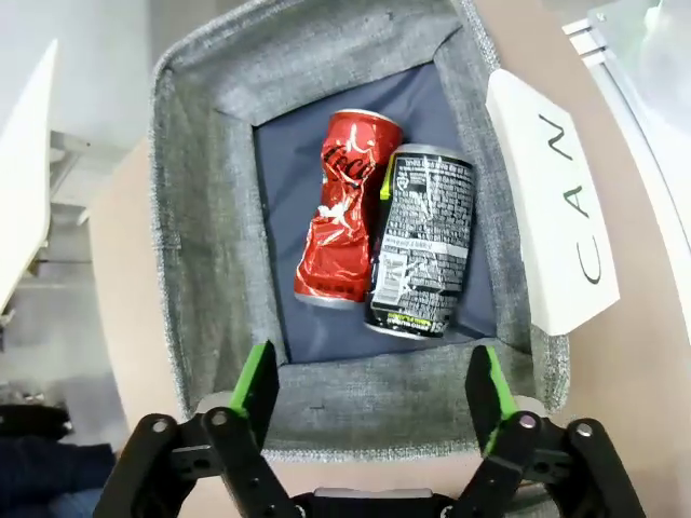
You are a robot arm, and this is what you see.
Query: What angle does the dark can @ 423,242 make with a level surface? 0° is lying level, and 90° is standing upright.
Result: 0 deg
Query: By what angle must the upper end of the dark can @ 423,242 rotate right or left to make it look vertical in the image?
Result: turn it left by 5 deg
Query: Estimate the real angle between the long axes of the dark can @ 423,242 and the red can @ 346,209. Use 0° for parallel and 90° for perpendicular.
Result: 3 deg
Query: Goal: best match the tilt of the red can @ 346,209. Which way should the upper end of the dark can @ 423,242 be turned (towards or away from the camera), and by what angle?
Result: turn it away from the camera by 1 deg
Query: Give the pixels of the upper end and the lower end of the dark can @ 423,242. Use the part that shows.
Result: 429,145 and 413,338
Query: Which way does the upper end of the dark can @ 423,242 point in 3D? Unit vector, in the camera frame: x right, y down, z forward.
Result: (0.09, -1.00, -0.01)
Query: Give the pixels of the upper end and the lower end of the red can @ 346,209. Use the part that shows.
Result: 361,110 and 331,307
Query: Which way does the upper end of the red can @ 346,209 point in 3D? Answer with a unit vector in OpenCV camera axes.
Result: (0.15, -0.99, -0.01)
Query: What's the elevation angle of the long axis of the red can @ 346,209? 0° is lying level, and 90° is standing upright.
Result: 1 deg
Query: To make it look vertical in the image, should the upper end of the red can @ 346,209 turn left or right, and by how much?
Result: turn it left by 9 deg
